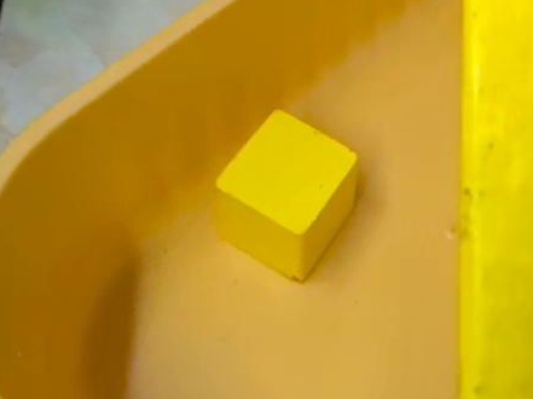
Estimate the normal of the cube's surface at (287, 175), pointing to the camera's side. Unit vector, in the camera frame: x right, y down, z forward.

(-0.04, -0.42, -0.91)

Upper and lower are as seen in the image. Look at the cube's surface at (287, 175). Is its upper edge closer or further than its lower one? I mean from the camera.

Further

